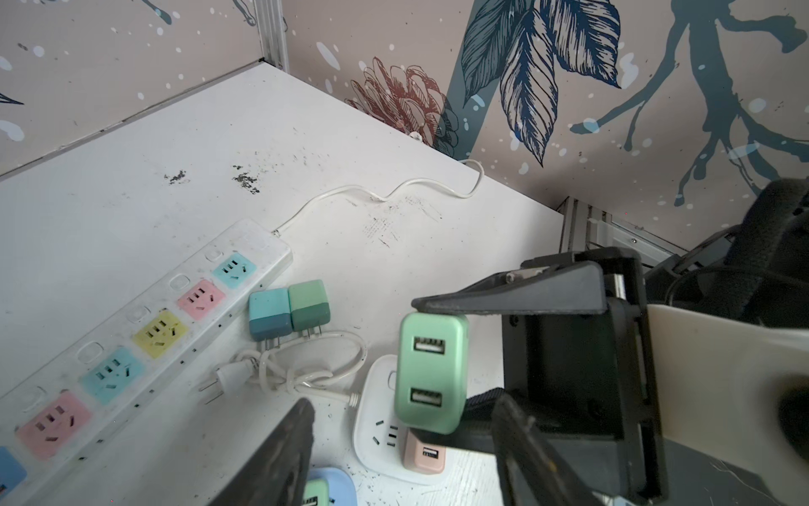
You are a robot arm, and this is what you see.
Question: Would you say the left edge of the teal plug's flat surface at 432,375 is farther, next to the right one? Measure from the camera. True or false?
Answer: true

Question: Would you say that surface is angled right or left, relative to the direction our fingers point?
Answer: left

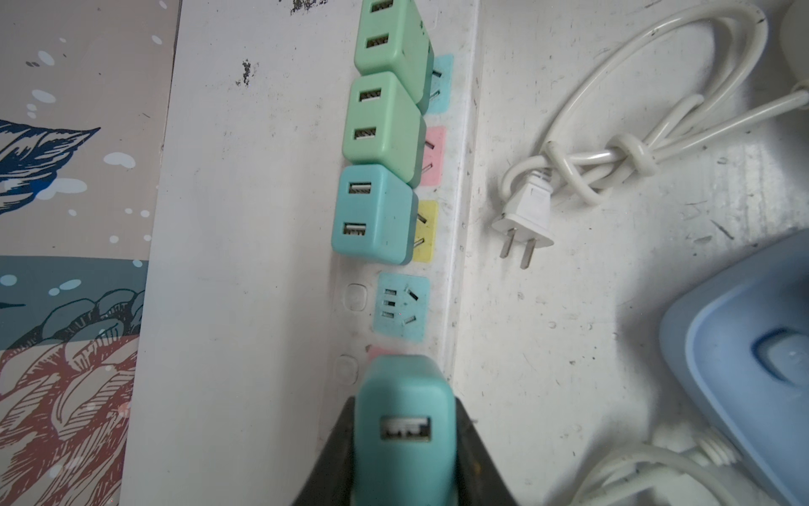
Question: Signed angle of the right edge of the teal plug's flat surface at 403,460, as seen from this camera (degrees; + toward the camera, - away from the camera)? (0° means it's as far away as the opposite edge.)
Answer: 0

